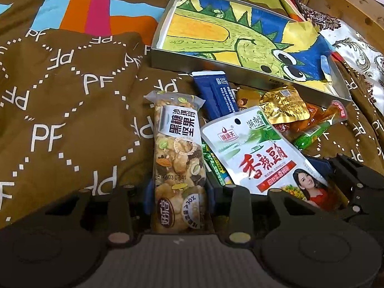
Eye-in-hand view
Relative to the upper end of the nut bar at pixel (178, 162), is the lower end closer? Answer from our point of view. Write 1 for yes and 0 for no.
1
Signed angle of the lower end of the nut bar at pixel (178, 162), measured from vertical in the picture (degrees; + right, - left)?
2
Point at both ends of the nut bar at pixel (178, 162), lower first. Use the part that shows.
(180, 234) and (176, 91)
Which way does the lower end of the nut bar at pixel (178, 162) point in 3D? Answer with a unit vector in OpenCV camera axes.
(0.06, 0.85, -0.53)
